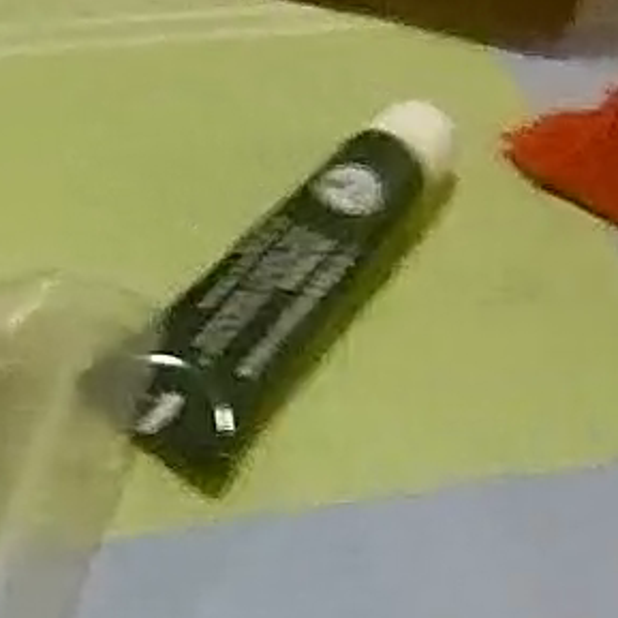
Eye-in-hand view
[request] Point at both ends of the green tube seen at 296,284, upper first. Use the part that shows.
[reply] 447,115 and 143,452
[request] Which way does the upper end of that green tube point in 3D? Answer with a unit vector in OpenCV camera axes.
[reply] (0.55, -0.61, 0.56)
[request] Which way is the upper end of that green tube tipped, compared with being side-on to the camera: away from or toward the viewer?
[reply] away
